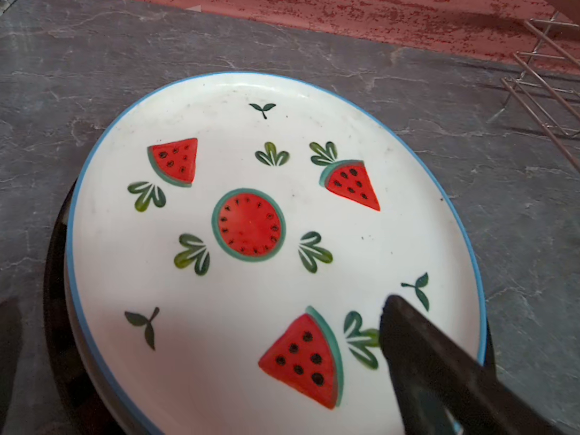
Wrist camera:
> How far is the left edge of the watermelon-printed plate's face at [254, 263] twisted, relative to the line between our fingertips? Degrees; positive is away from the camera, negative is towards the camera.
-7
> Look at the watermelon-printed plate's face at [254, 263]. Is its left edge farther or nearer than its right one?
Nearer.
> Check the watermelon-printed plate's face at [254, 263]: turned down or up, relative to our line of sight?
Up.
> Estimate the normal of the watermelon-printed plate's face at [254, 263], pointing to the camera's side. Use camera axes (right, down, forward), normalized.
x=0.30, y=-0.49, z=-0.82
